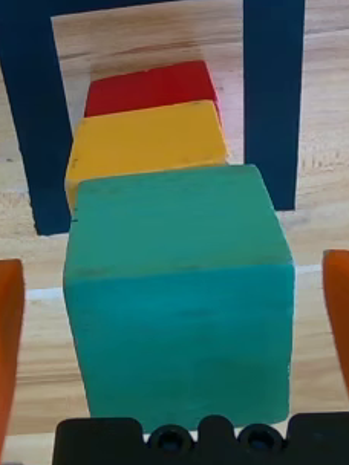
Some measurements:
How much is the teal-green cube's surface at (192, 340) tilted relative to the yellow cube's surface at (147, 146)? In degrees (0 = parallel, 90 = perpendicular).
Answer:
82 degrees
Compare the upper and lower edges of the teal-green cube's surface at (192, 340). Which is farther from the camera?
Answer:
the lower edge
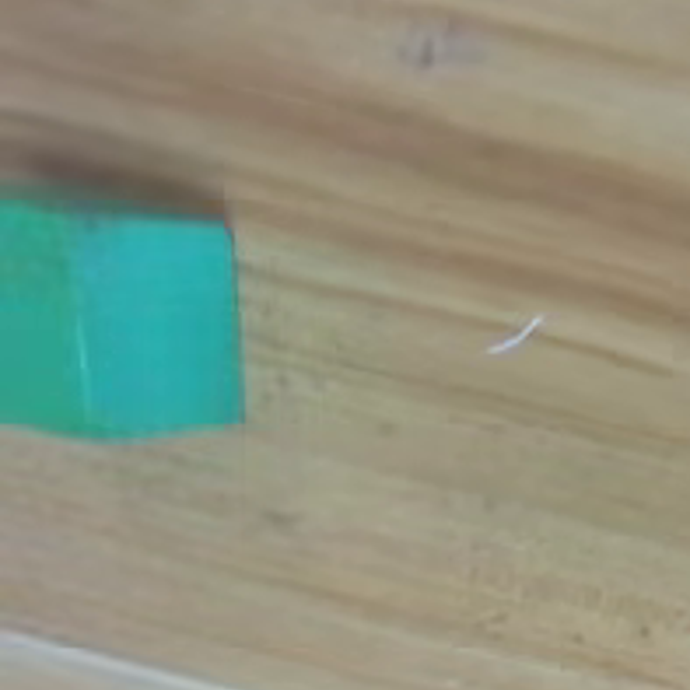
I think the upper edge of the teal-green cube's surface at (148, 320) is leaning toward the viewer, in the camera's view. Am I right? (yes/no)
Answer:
yes
